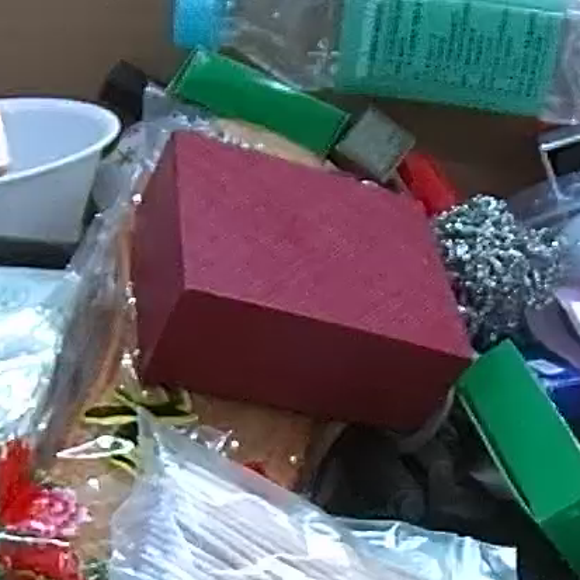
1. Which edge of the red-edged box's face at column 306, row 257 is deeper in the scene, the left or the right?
The right edge.
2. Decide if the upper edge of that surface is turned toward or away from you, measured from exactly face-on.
Away from me.
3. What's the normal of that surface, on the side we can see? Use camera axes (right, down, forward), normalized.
x=0.42, y=-0.69, z=-0.58
